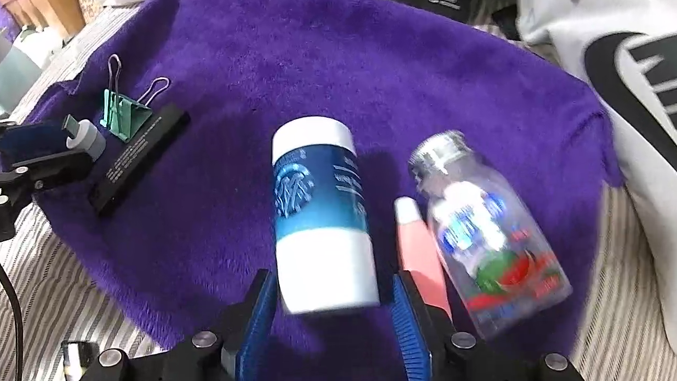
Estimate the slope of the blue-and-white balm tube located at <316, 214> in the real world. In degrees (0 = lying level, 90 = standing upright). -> 1 degree
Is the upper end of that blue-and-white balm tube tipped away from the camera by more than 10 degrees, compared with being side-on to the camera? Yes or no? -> yes
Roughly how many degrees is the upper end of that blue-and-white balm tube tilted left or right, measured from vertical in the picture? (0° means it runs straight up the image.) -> left by 6 degrees
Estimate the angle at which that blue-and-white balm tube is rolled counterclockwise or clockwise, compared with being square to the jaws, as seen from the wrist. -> counterclockwise by 8 degrees
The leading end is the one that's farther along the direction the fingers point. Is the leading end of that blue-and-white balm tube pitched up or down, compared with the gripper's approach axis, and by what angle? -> up by 51 degrees
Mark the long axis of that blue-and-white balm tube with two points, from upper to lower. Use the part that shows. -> <307, 117> and <327, 312>
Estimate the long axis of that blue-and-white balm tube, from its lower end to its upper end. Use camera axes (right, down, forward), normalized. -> (-0.12, -0.90, 0.42)
